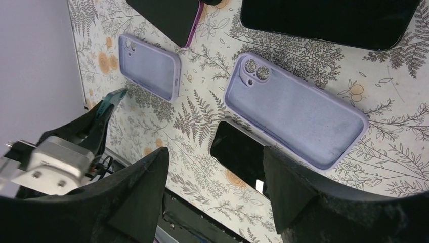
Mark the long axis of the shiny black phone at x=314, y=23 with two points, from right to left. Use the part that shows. x=406, y=31 and x=240, y=16
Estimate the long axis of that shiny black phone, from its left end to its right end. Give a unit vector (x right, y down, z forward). (0.79, 0.32, -0.52)
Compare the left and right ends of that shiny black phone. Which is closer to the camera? Right.
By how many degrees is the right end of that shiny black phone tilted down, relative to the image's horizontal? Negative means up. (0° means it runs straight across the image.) 5
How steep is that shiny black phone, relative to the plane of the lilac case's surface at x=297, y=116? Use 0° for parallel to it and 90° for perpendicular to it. 0 degrees.
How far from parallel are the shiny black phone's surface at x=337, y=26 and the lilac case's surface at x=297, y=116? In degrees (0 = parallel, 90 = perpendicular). 2 degrees.
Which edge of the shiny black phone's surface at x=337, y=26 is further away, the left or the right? Left.
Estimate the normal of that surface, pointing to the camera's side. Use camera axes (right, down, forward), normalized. (-0.60, 0.27, -0.75)
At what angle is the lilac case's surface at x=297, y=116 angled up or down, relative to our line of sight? Down by 17 degrees.
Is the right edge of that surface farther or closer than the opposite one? Closer.
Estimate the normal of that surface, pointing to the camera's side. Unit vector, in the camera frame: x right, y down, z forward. (-0.61, 0.30, -0.74)
